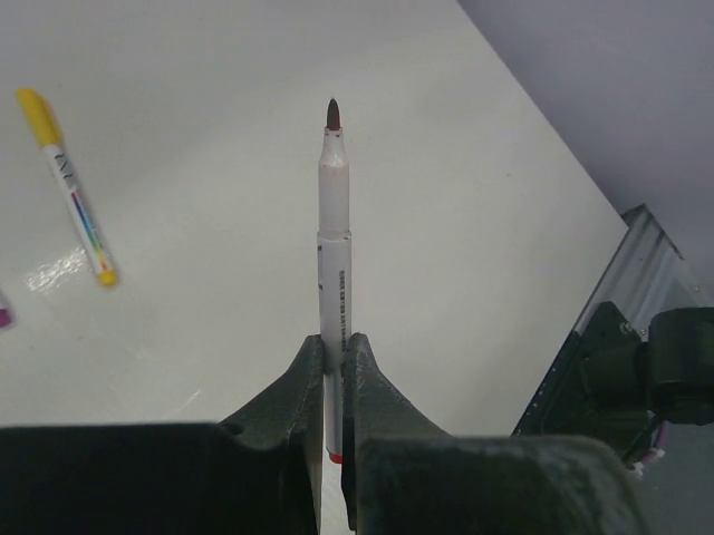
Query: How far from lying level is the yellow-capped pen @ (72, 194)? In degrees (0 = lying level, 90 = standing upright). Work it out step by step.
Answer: Ends: lower (109, 286); upper (28, 88)
Axis, upper to lower (right, down, forward): (0.42, 0.90, -0.09)
Up: (0.45, -0.30, -0.84)
Result: 0 degrees
